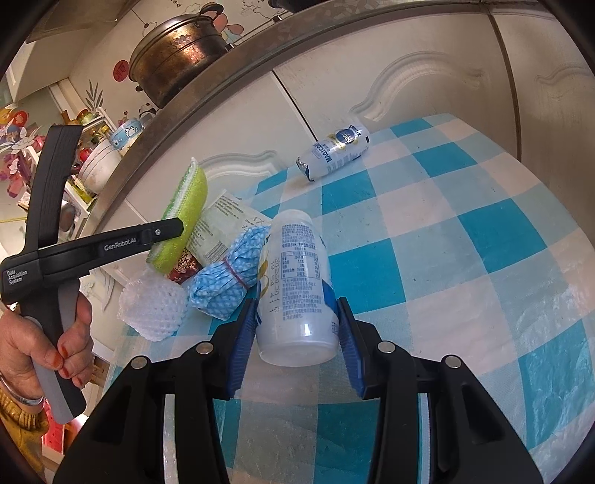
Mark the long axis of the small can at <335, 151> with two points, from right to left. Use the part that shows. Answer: <368, 131> and <302, 173>
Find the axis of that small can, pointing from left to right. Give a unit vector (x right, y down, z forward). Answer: (0.82, -0.56, -0.11)
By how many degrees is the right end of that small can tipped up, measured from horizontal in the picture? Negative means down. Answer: 32
